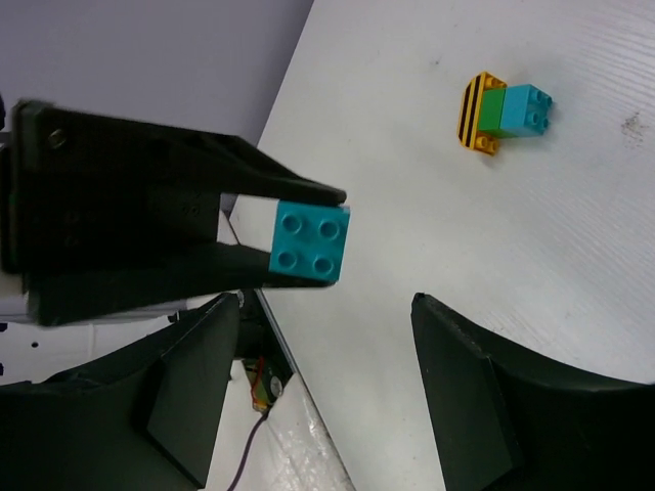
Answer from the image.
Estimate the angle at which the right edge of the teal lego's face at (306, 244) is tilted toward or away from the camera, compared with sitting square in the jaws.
toward by 3°
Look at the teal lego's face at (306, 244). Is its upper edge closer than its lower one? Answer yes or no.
yes
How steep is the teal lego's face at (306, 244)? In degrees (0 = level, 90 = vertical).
51°
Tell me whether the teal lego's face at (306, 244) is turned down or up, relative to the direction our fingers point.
up
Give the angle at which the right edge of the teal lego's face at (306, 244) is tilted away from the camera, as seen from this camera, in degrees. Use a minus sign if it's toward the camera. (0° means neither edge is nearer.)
-7
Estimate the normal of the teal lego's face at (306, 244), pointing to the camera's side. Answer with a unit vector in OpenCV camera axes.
[-0.07, 0.21, -0.98]
